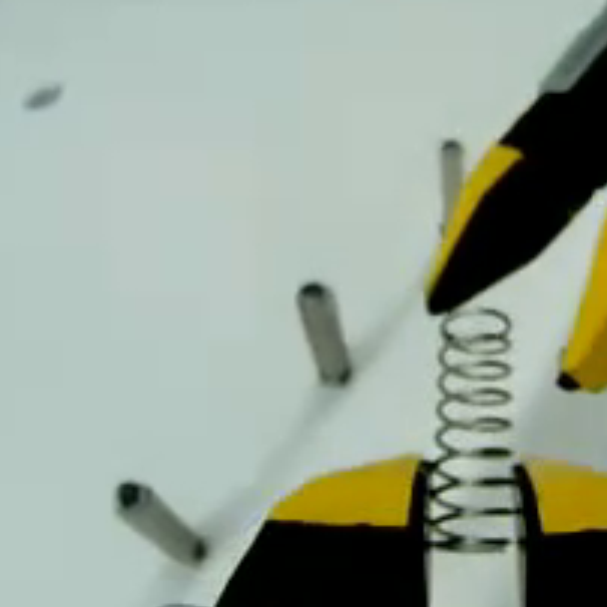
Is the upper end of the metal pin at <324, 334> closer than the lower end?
yes
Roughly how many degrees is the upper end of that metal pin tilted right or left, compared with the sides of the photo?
left by 16°
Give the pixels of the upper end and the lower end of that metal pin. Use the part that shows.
<310, 283> and <338, 384>
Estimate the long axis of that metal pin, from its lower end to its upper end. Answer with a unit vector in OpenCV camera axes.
x=-0.18, y=-0.63, z=-0.75
